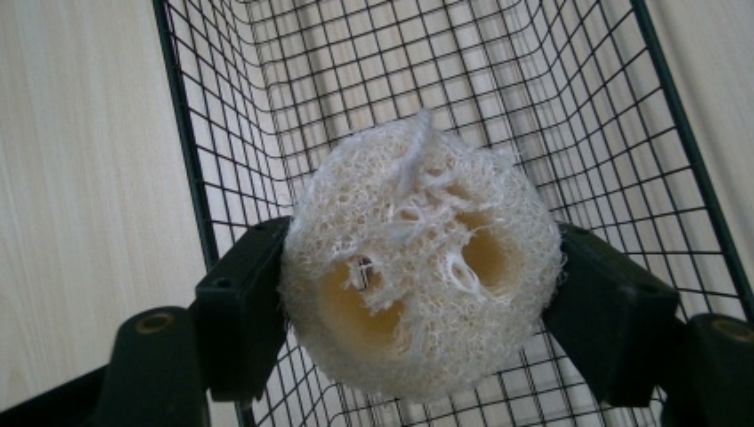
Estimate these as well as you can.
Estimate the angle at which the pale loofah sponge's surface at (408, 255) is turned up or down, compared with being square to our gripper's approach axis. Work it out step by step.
Normal (right, down, forward): (-0.03, 0.18, -0.98)
Fingers: (-0.01, -0.31, 0.95)
Result: Up by 8 degrees.
